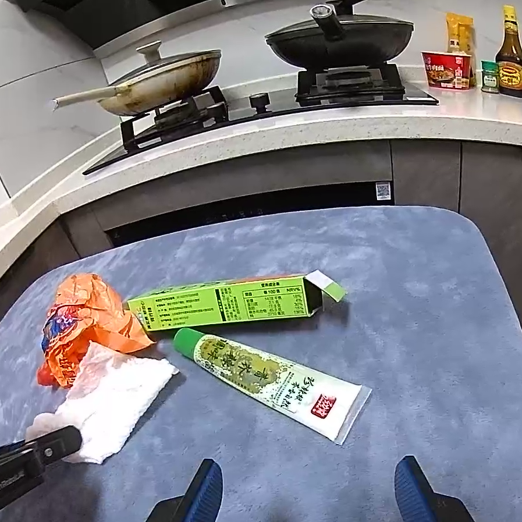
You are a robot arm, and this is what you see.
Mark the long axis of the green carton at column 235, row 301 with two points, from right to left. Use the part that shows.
column 344, row 293 and column 127, row 314
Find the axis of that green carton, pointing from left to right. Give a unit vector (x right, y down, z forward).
x=0.94, y=-0.10, z=-0.33
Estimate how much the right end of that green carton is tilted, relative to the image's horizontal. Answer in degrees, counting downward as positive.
-5
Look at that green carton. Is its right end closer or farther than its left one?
closer
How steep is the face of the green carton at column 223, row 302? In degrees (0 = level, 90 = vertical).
68 degrees
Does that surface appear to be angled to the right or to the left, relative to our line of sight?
to the left
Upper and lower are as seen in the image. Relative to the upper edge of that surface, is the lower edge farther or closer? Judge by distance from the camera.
farther
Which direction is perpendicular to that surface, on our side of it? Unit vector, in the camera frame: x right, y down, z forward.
x=-0.32, y=0.22, z=-0.92
